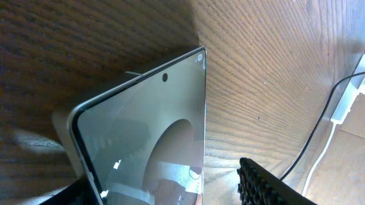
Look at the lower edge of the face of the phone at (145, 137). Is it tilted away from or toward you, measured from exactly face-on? away from me
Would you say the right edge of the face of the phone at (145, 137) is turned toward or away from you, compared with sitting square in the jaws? away from me
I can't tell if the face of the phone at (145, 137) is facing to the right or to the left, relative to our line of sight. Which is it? to the right
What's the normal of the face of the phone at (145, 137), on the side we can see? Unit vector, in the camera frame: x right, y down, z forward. [0.78, 0.26, -0.56]
